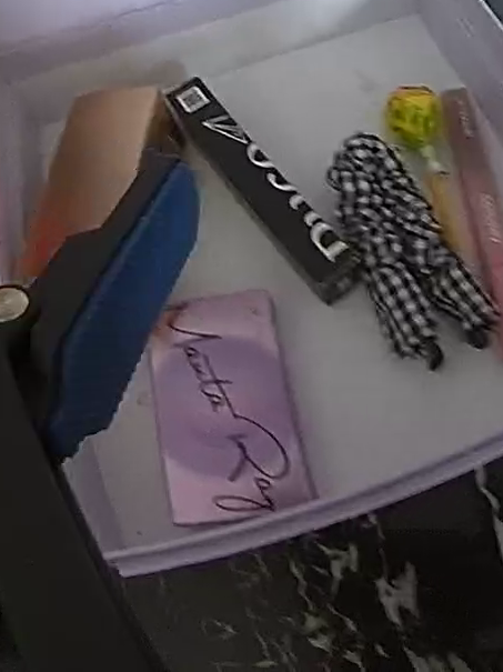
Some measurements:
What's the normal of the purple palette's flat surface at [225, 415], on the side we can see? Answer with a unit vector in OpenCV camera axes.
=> (-0.18, -0.30, -0.94)
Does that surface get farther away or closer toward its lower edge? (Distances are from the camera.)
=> Closer.
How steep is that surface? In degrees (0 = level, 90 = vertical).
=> 2 degrees.
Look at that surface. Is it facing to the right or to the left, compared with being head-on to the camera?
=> Left.
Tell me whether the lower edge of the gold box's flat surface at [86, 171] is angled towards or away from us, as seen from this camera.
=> Towards.
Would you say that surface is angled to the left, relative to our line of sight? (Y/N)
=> Y
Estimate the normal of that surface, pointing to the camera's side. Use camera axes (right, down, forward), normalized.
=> (-0.29, -0.41, -0.87)
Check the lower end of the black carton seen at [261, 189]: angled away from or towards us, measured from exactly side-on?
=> Towards.
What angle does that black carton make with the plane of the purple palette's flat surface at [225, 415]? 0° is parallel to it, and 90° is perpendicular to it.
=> 0 degrees.
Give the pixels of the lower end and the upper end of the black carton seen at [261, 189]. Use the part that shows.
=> [354, 287] and [174, 86]
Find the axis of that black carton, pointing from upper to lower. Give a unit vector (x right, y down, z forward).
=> (0.58, 0.73, -0.35)
